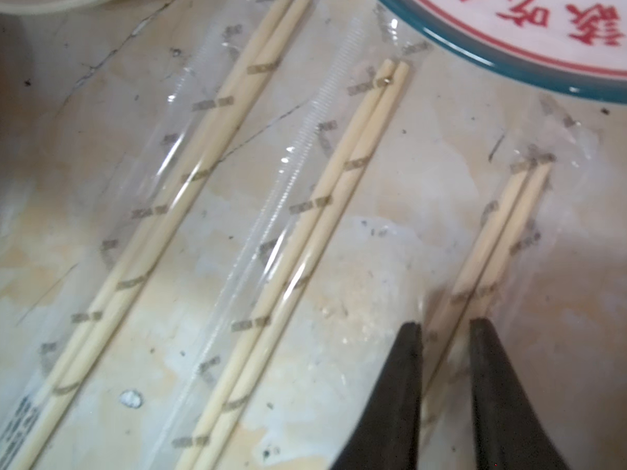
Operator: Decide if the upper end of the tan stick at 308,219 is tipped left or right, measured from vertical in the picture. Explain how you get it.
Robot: Ends: upper 390,59; lower 195,442
Result: right
